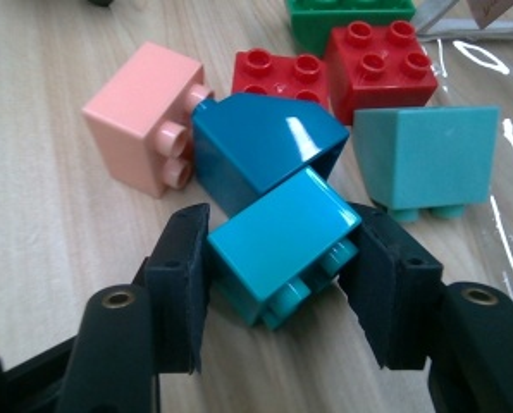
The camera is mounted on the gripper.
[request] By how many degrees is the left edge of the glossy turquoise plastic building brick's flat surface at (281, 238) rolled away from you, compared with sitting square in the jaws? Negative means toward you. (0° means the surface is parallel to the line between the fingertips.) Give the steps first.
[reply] Normal (right, down, forward): (0.07, -0.35, -0.93)
Line between the fingertips: (1.00, 0.01, 0.04)
Result: -2
